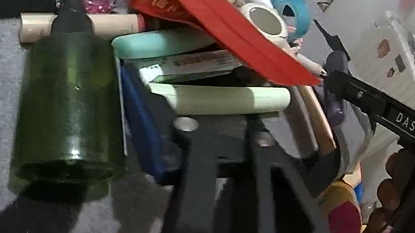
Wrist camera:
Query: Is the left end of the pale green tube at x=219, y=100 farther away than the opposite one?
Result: No.
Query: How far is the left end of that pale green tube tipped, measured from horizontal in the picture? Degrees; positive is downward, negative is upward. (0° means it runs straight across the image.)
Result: -2
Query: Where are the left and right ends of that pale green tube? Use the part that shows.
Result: x=147, y=95 and x=290, y=100
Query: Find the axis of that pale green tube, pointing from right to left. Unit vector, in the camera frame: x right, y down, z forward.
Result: (-0.81, -0.05, -0.58)
